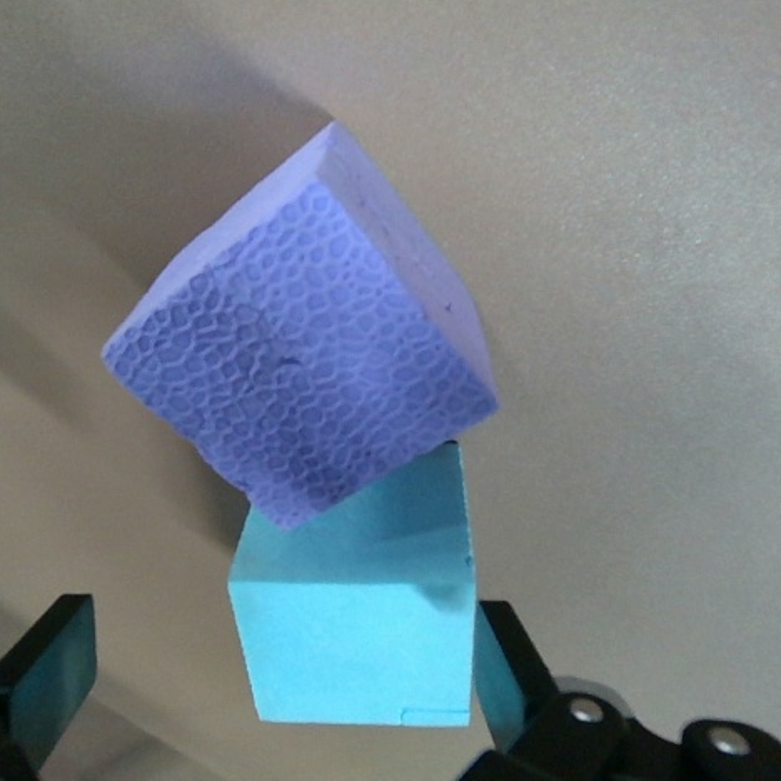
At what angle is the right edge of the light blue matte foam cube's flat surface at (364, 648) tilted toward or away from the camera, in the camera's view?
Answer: 3° toward the camera
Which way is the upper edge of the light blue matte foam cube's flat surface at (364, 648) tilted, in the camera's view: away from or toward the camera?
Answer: toward the camera
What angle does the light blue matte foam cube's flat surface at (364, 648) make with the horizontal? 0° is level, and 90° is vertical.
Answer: 2°
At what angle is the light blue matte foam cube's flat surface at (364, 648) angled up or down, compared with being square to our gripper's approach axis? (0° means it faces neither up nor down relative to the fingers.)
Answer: 23° down
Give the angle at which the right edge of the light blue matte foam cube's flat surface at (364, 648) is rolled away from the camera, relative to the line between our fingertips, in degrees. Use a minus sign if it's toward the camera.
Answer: -5
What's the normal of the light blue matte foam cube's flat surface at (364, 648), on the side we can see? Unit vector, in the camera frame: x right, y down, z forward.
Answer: x=0.00, y=0.48, z=-0.88
